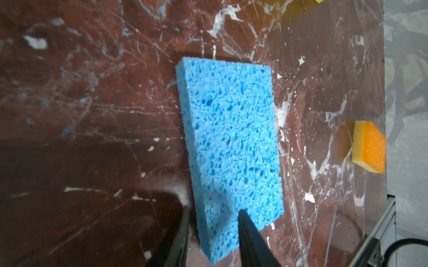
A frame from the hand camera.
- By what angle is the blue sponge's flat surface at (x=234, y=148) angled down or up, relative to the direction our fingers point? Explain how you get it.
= Normal (right, down, forward): (0.51, 0.01, -0.86)
Fingers: (-0.02, -0.45, 0.89)
Result: 26° up.
